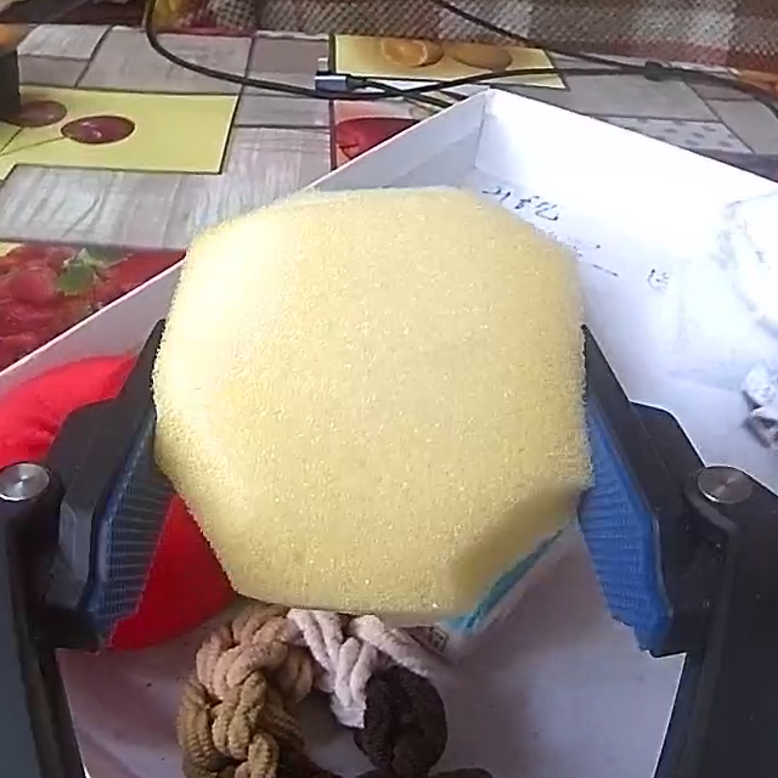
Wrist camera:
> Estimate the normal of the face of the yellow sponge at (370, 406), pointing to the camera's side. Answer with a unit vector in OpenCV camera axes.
[0.09, -0.36, -0.93]
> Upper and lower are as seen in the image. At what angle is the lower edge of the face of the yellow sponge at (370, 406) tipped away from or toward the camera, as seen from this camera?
20° toward the camera
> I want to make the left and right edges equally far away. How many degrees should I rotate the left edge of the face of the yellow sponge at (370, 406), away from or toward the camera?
turn it 4° away from the camera
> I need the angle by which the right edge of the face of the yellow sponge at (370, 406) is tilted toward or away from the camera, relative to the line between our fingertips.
3° away from the camera
